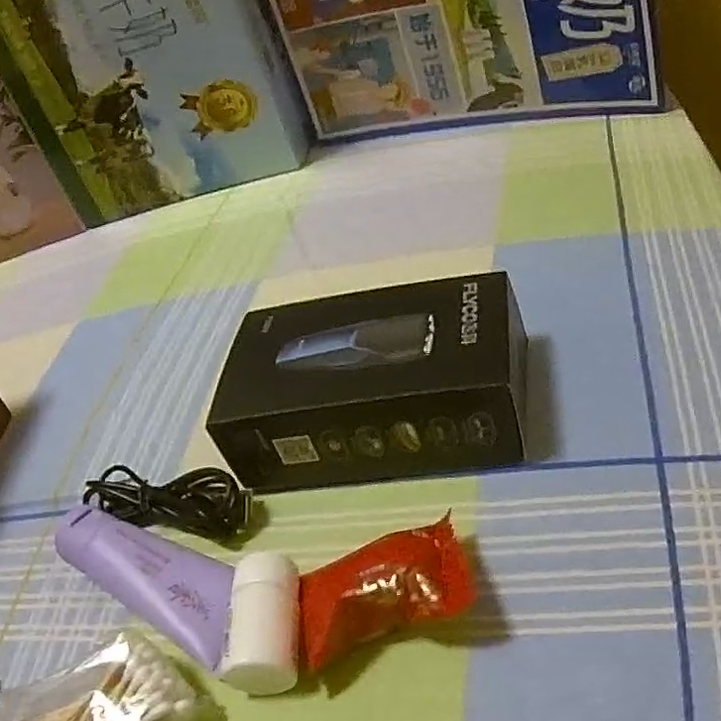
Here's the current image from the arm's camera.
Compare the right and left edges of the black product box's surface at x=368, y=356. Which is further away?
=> The left edge
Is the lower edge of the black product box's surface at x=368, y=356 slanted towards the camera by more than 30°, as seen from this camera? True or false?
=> True
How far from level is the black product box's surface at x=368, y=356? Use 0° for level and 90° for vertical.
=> 2°
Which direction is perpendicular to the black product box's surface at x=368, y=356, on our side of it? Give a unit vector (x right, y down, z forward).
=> (-0.27, -0.73, -0.63)
